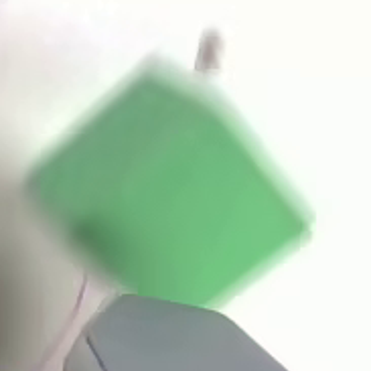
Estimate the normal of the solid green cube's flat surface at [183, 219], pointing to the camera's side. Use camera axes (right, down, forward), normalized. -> [0.39, 0.27, -0.88]
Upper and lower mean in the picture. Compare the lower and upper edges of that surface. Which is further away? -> The lower edge.
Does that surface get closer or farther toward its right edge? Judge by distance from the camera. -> Farther.
